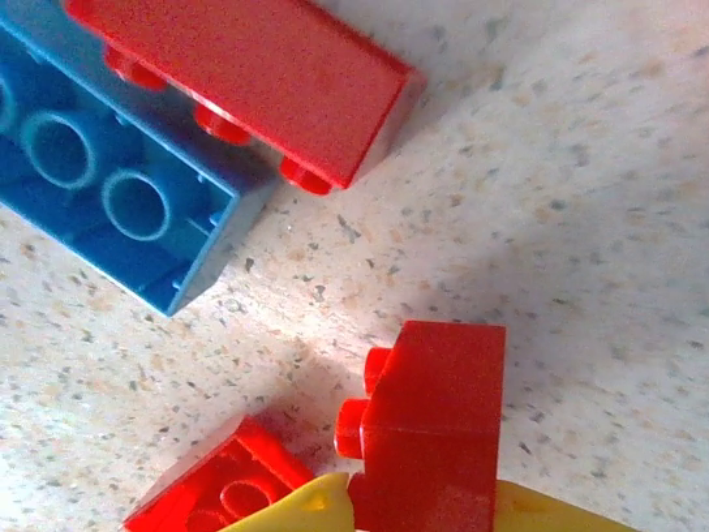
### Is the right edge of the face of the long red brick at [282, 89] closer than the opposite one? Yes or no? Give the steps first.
Normal (right, down, forward): [-0.22, 0.31, -0.93]
Result: yes

